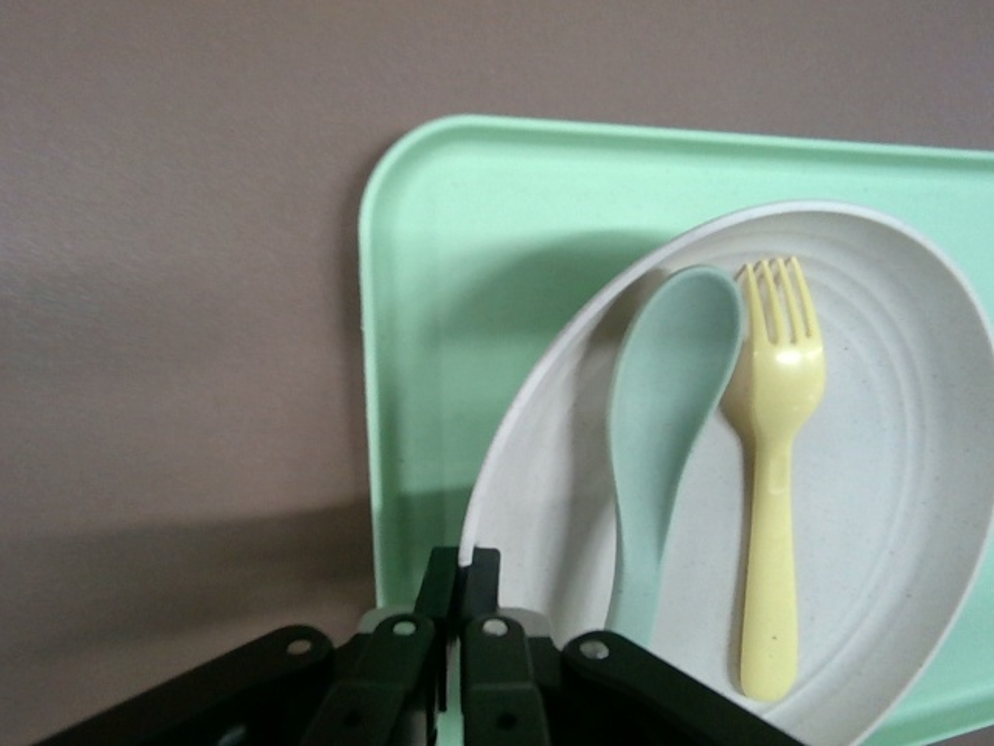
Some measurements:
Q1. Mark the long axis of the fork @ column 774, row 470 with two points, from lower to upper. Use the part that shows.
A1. column 766, row 701 and column 780, row 257

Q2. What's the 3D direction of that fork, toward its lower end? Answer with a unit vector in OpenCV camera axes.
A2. x=0.09, y=0.97, z=0.24

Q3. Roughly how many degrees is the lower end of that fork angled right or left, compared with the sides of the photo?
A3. 2° left.

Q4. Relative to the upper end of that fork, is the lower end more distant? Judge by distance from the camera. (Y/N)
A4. Y

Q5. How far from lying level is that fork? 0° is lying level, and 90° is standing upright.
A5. 4°.

